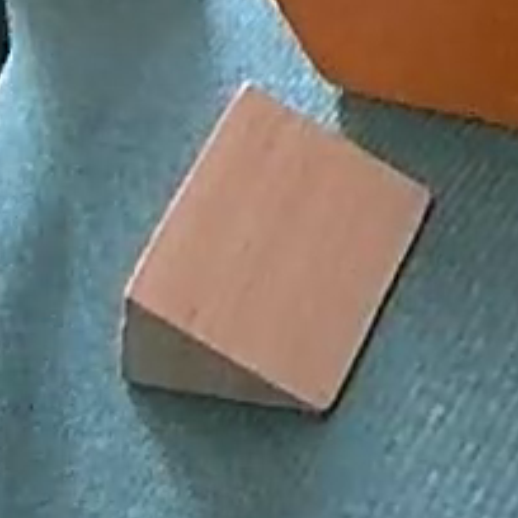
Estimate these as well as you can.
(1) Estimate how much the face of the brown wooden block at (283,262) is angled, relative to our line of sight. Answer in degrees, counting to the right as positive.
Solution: 5
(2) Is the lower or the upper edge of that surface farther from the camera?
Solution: Upper
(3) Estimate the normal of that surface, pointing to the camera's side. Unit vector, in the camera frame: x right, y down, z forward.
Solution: (0.07, -0.37, -0.93)
